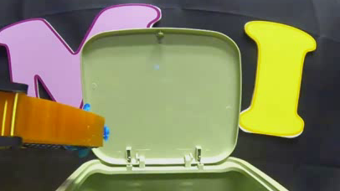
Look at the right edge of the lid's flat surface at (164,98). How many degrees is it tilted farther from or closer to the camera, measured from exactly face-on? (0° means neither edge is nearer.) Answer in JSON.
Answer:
{"direction": "farther", "degrees": 2}
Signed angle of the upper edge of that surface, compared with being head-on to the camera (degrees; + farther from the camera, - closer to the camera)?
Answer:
-3
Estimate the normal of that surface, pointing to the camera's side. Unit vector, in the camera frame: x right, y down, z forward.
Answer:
(0.05, 0.04, -1.00)
